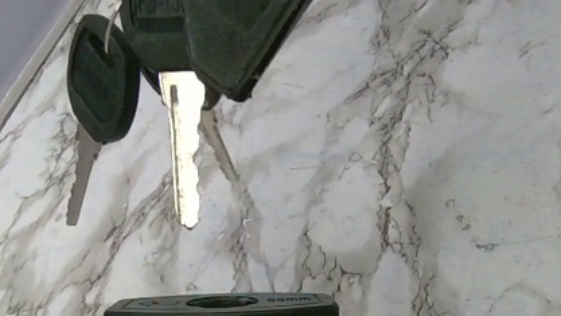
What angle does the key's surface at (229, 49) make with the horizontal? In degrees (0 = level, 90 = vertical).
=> 48 degrees
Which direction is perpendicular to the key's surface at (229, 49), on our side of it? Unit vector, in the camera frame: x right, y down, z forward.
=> [0.03, 0.02, -1.00]
